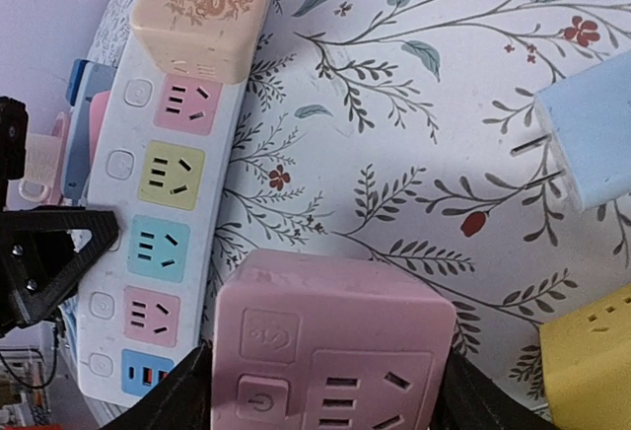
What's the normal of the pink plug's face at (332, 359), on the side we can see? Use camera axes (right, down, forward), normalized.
x=0.06, y=0.02, z=-1.00
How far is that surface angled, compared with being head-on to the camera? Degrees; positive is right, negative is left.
7
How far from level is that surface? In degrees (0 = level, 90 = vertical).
39 degrees
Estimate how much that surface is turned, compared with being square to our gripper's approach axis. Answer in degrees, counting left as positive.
-5
